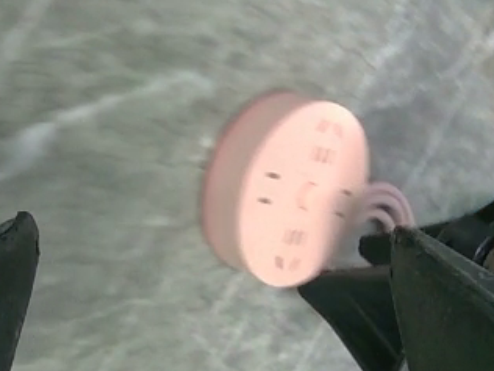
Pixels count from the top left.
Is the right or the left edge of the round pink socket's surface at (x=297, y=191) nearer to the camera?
left
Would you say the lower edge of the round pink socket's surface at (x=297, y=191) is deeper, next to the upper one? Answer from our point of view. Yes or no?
yes
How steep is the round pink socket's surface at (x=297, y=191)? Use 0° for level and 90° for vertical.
1°
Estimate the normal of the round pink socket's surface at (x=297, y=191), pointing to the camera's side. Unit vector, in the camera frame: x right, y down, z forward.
[0.69, 0.27, -0.67]
